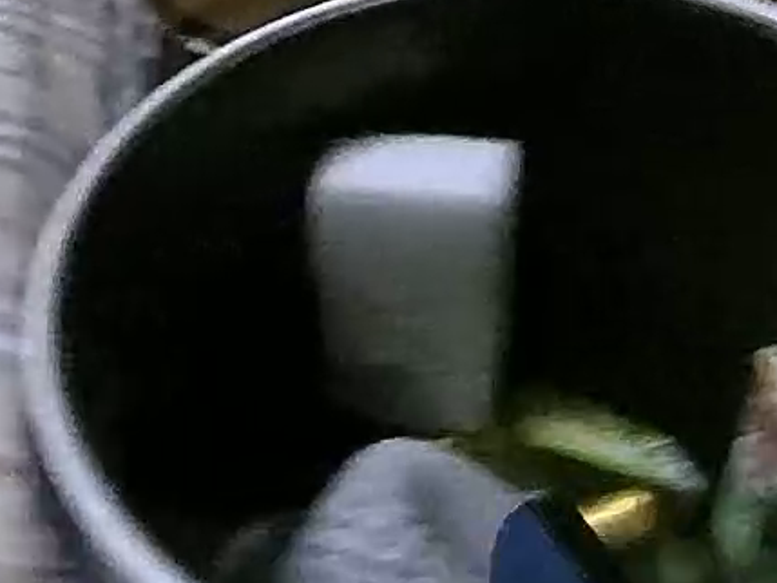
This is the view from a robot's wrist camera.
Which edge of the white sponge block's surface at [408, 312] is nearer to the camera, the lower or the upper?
Upper.
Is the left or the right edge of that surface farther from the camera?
Left.
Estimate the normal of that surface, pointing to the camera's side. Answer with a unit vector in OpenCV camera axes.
x=-0.18, y=0.51, z=-0.84
